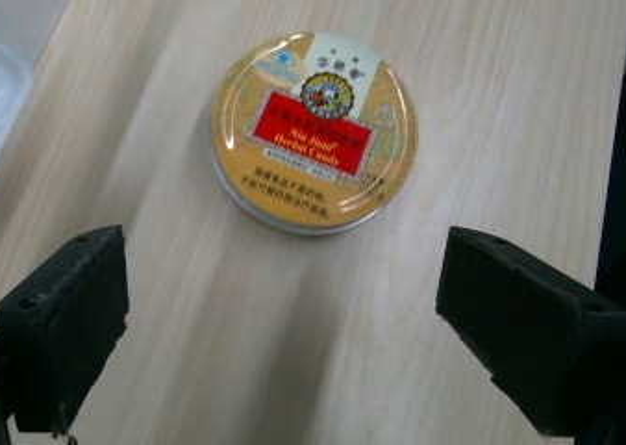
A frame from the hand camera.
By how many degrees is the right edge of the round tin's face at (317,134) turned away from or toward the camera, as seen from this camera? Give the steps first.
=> Normal (right, down, forward): [0.19, -0.20, -0.96]
Result: away by 12 degrees
